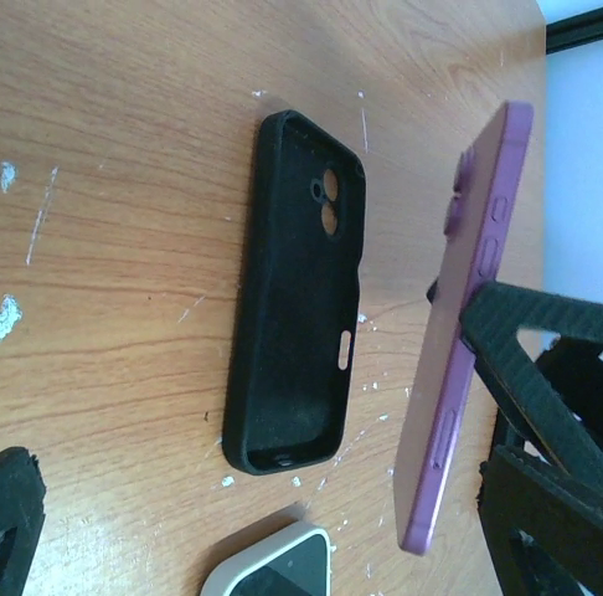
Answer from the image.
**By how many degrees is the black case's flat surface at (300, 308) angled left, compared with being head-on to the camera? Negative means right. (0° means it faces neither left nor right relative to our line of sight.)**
-55

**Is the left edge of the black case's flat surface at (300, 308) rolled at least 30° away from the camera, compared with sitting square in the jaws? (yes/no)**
No

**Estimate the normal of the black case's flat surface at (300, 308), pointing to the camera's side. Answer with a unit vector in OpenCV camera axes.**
[0.82, 0.03, -0.57]

